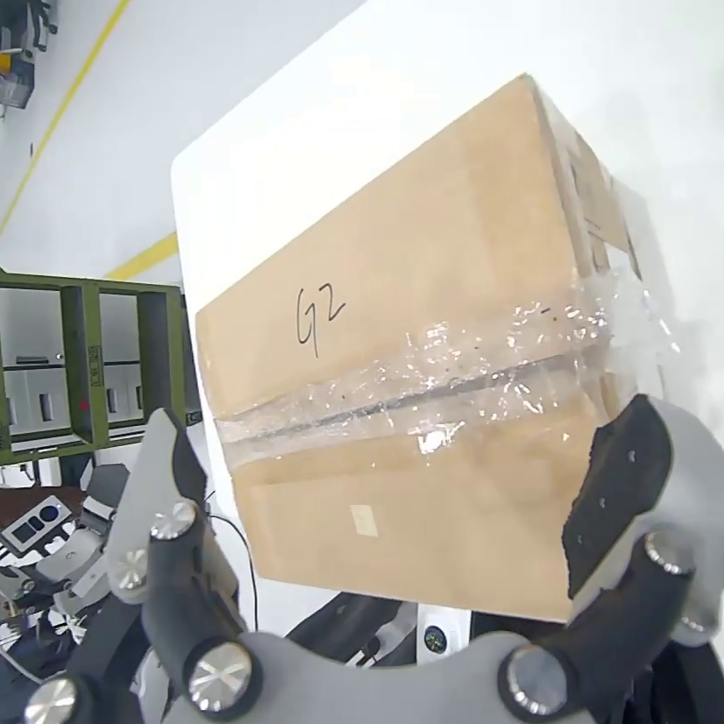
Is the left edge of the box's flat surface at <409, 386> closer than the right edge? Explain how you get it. Normal (right, down, forward): [-0.68, 0.10, -0.72]
Result: no
